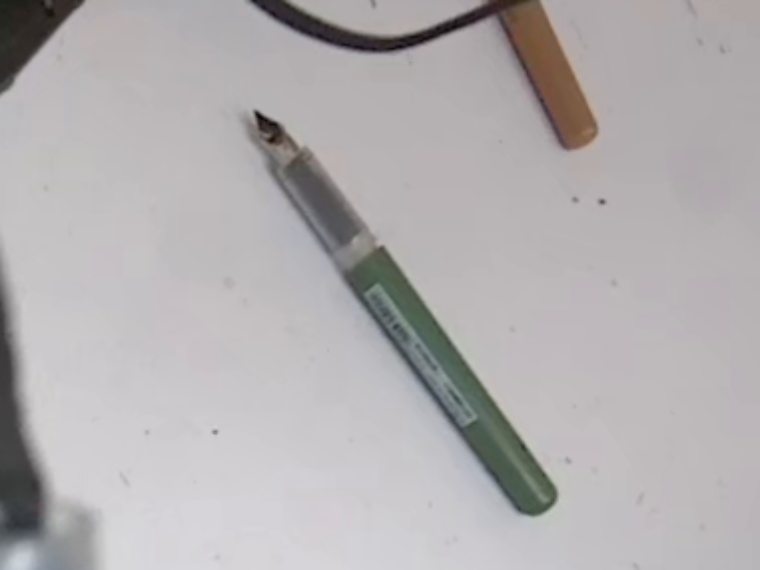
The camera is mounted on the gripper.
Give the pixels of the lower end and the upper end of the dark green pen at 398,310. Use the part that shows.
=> 544,512 and 254,112
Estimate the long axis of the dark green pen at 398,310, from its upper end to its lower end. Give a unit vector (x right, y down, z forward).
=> [0.61, 0.79, -0.01]
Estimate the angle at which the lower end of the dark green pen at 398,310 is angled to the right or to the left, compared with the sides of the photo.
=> To the right by 36°.
